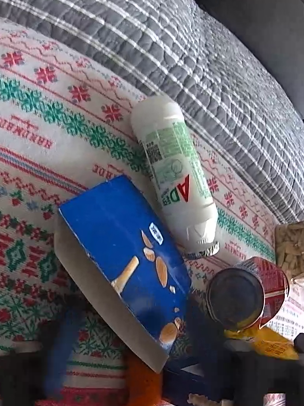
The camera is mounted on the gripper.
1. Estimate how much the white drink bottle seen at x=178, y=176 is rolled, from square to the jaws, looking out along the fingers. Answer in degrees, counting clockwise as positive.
-18
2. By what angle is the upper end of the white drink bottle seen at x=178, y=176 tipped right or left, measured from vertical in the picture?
18 degrees left.
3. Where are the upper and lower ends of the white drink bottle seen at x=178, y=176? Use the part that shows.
x=149, y=97 and x=202, y=258
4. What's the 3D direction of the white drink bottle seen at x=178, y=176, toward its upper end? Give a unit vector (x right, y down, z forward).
(-0.30, -0.95, 0.00)
